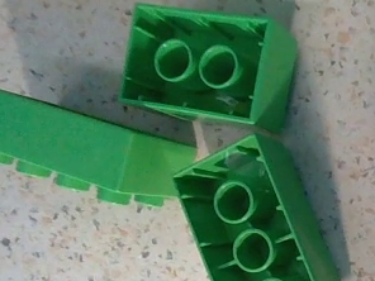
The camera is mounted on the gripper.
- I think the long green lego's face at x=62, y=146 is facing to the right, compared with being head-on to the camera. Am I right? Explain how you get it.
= Normal (right, down, forward): (-0.57, -0.15, -0.81)
Result: no
